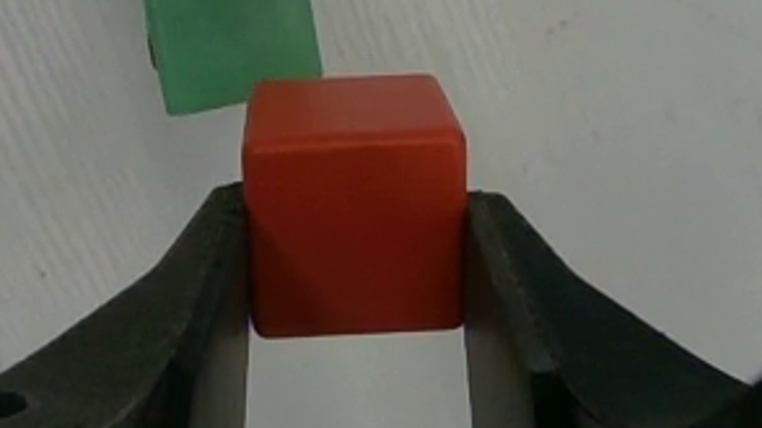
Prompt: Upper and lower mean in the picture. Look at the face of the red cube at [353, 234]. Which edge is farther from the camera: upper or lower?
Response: the lower edge

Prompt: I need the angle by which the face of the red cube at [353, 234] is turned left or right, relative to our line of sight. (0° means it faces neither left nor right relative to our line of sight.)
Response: right by 2°

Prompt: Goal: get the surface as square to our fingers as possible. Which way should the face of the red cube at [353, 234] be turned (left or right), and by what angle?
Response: turn it left by 4°

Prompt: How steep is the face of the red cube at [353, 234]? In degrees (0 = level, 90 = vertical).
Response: 12°

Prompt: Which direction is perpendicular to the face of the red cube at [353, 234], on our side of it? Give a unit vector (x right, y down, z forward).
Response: (0.06, 0.45, -0.89)

